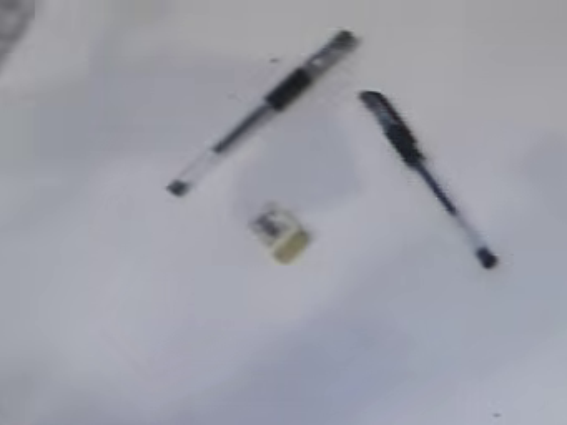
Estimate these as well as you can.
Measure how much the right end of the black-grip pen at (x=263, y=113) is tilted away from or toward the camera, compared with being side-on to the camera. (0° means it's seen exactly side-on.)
Toward the camera by 3 deg

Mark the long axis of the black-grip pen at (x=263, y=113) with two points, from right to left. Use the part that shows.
(x=353, y=33) and (x=171, y=192)

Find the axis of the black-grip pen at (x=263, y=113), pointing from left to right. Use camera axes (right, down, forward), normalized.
(0.74, -0.66, -0.10)

